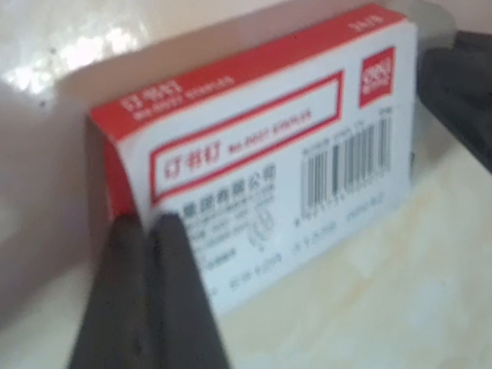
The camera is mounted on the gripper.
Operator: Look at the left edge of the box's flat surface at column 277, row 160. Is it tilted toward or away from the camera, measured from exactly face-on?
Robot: toward
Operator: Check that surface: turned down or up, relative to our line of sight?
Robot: down
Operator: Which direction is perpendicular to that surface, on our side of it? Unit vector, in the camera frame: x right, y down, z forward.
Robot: [0.64, 0.42, -0.64]
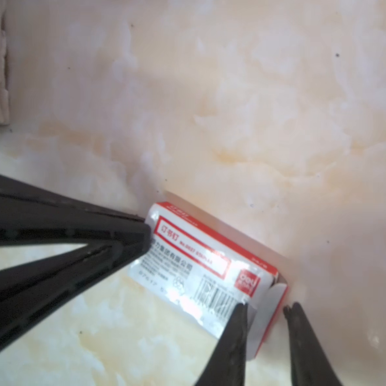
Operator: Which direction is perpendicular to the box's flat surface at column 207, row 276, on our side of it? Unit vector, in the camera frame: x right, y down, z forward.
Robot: [-0.50, 0.03, -0.87]
